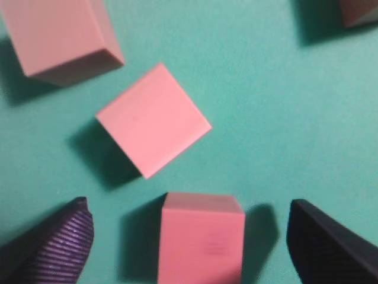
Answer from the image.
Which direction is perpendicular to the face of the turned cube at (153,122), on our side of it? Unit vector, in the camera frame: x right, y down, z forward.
x=-0.03, y=0.08, z=-1.00
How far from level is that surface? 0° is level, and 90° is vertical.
1°.
